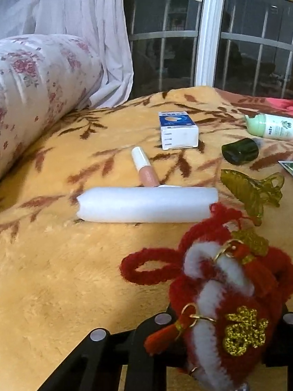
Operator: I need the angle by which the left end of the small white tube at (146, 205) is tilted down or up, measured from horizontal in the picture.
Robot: up by 1°
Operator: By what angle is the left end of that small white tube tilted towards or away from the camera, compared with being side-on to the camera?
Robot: away by 7°
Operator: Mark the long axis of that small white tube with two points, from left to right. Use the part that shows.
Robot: (77, 205) and (217, 207)
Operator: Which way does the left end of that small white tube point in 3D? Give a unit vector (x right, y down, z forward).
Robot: [-0.99, -0.03, 0.12]
